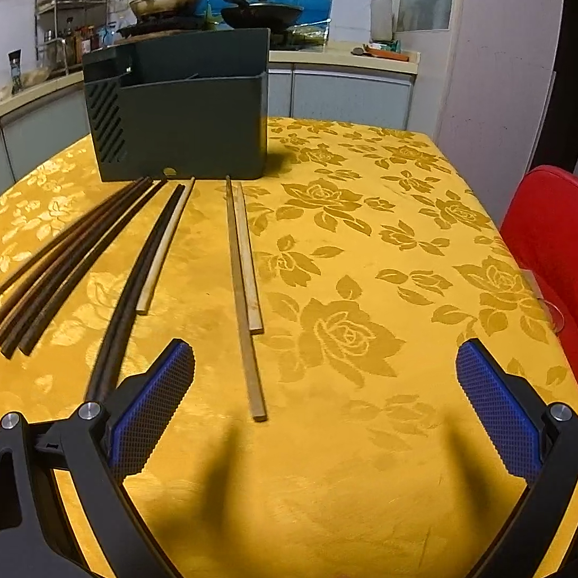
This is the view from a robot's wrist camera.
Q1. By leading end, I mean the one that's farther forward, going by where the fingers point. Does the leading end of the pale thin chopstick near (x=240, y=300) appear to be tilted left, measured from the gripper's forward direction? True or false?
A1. True.

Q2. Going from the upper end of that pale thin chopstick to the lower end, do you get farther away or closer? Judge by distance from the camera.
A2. Closer.

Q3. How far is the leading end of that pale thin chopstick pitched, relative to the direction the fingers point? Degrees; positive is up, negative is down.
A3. 23

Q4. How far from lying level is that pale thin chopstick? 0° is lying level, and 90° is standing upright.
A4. 1 degree.

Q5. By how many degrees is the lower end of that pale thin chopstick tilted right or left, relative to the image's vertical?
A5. 7 degrees right.

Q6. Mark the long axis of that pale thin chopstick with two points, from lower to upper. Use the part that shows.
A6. (x=260, y=421) and (x=228, y=176)

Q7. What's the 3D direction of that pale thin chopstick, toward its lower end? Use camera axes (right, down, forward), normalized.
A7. [0.20, 0.68, -0.71]

